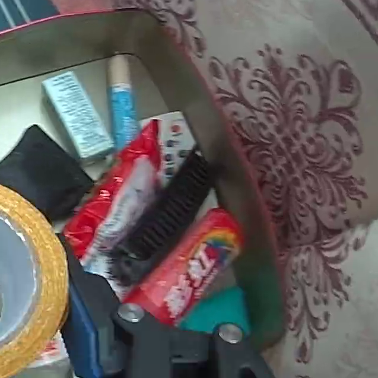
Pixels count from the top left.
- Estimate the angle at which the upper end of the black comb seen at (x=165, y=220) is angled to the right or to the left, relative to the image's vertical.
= right by 38 deg
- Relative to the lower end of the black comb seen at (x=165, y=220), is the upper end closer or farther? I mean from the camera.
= farther
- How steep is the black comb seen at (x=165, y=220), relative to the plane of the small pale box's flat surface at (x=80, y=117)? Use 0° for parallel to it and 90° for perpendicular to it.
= 12 deg
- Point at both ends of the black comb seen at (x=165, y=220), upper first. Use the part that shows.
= (x=210, y=157) and (x=116, y=279)
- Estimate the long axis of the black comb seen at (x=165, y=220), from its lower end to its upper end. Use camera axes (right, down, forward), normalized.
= x=0.48, y=-0.62, z=0.62
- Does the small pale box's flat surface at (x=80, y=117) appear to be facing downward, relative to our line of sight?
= no
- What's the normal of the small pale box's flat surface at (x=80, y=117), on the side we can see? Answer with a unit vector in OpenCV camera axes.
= x=0.37, y=-0.27, z=-0.89
